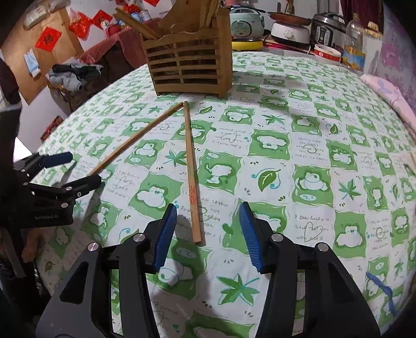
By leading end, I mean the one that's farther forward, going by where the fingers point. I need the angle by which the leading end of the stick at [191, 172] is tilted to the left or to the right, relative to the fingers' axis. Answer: 9° to the left
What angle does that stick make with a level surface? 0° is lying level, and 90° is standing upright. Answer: 0°
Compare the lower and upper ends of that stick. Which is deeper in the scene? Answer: the upper end
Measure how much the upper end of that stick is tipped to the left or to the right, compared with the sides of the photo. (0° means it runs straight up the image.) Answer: 5° to the left
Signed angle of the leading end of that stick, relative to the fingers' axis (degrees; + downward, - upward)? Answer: -35
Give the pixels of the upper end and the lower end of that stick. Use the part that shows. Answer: [186, 101] and [198, 244]
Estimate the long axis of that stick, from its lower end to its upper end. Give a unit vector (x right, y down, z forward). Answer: (-0.13, -0.77, 0.62)
